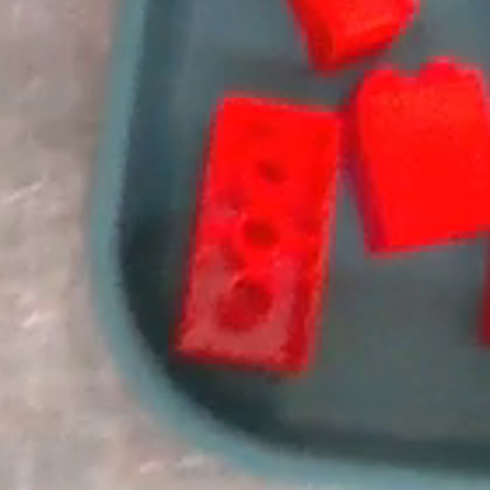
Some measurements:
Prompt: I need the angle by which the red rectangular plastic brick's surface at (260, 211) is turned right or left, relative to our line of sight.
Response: 10 deg right

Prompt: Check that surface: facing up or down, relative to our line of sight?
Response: Up

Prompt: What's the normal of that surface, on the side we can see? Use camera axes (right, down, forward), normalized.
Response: [0.16, -0.13, -0.98]

